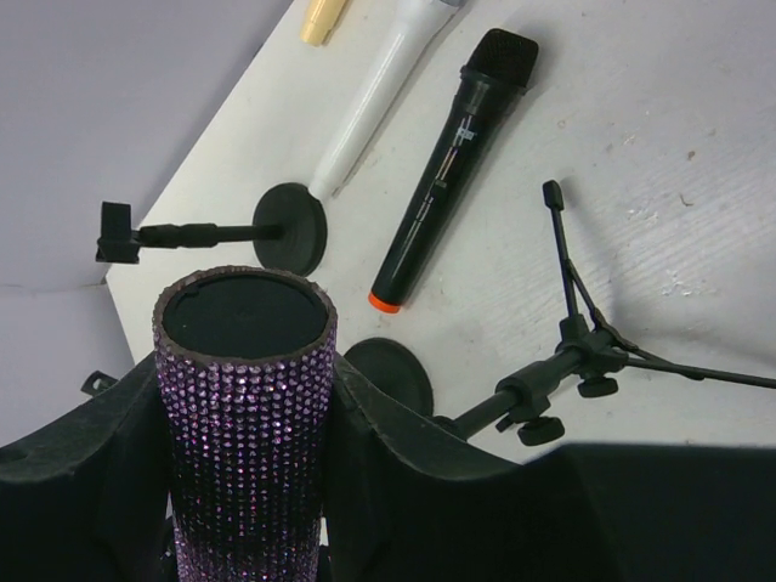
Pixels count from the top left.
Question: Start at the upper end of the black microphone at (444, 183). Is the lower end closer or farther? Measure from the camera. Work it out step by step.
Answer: Ends: lower (382, 310); upper (516, 34)
Axis, upper to lower (right, down, forward): x=-0.38, y=0.79, z=0.48
Result: farther

